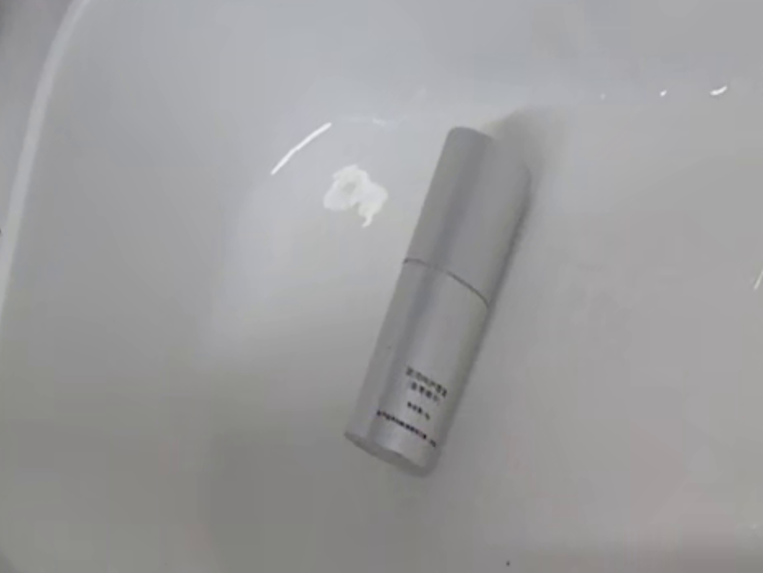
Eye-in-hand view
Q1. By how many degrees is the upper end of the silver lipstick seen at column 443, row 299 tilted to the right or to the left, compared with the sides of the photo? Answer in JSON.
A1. {"direction": "right", "degrees": 18}

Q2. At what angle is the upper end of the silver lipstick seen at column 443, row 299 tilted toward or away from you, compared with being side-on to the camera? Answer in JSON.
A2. {"direction": "away", "degrees": 17}

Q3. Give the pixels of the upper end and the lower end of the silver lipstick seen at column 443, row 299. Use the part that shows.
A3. column 502, row 117 and column 391, row 464

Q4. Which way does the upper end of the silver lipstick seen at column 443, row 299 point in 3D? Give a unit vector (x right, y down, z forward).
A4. [0.35, -0.89, 0.28]

